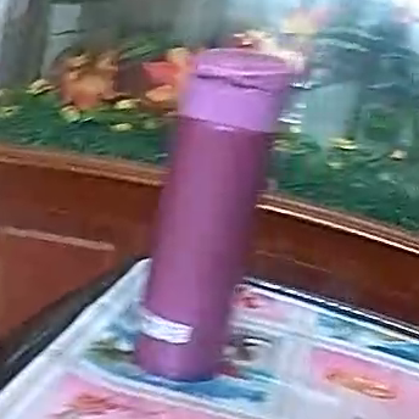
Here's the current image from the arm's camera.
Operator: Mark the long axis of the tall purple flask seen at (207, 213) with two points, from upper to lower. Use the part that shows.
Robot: (244, 49) and (173, 379)
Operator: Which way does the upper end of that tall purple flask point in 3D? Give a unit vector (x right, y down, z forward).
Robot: [0.20, -0.96, -0.20]
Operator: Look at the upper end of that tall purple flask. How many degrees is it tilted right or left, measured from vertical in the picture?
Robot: Right by 12 deg
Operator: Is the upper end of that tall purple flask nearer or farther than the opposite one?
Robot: Nearer
